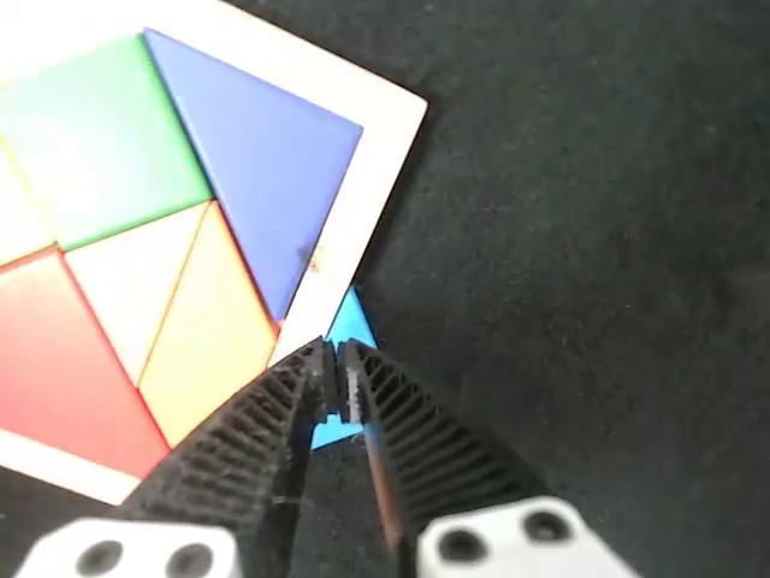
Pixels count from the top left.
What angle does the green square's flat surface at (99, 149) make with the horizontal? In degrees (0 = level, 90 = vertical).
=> 1 deg
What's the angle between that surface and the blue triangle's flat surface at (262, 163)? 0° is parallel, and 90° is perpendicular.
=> 2 deg
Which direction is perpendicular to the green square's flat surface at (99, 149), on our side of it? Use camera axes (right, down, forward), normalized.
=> x=0.04, y=0.23, z=-0.97
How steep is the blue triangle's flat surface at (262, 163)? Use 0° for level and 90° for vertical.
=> 1 deg
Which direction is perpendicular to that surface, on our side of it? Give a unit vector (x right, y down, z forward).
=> x=0.05, y=0.25, z=-0.97
